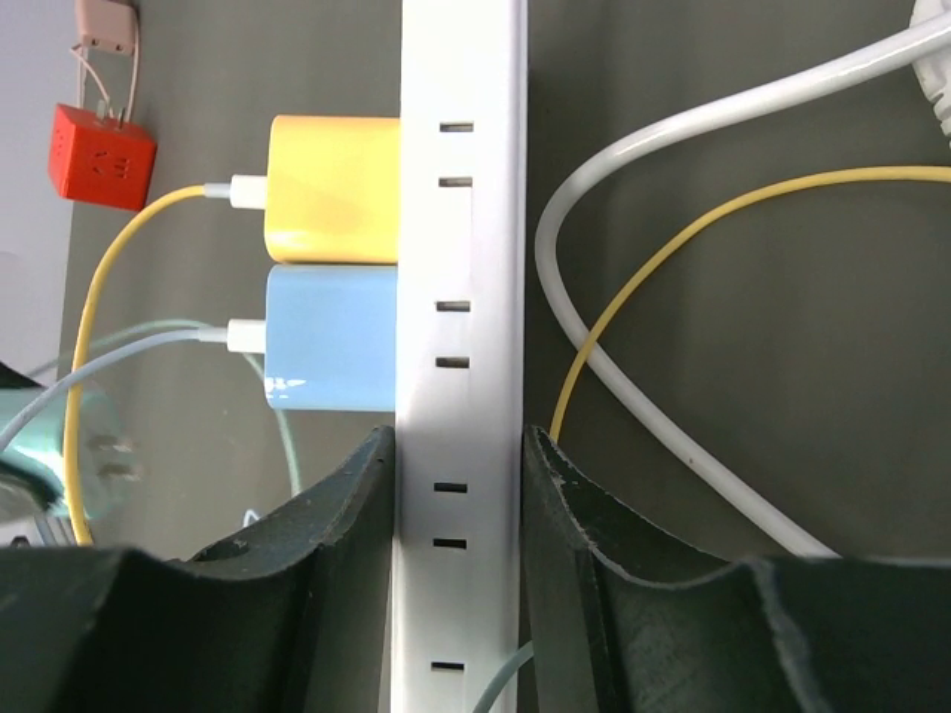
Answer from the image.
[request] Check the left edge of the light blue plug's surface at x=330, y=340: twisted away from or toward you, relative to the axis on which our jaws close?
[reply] away
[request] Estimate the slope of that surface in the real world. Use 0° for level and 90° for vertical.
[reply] 35°
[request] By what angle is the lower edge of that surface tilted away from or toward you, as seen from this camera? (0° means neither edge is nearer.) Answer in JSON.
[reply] {"direction": "away", "degrees": 2}
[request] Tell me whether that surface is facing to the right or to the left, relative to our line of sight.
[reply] left
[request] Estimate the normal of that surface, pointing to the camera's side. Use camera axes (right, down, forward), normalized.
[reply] [-0.14, 0.05, -0.99]
